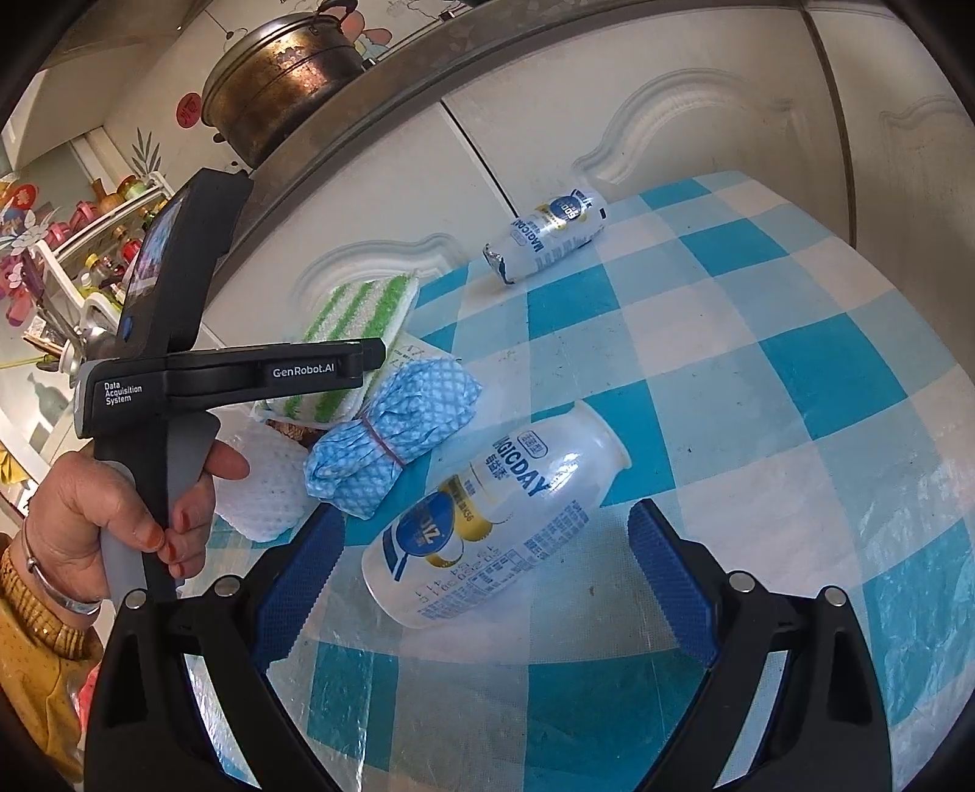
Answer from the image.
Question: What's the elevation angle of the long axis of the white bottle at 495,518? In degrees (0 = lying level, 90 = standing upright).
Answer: 0 deg.

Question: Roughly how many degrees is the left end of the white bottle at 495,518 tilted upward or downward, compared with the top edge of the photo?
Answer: 39 deg downward.

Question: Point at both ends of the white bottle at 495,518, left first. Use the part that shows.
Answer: 379,604 and 606,423

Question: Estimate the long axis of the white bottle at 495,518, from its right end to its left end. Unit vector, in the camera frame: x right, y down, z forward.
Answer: (-0.77, 0.64, -0.04)

